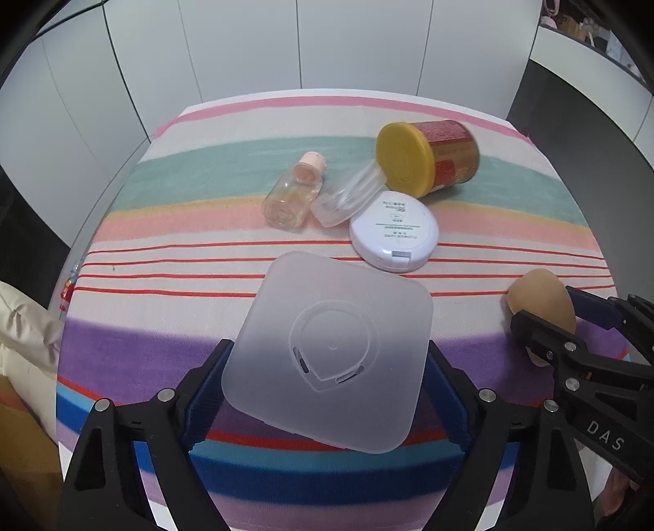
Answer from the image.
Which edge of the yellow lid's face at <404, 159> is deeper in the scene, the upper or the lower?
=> The lower edge
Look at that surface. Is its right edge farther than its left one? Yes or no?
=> No
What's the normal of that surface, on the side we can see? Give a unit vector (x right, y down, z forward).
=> (-0.87, 0.40, -0.29)
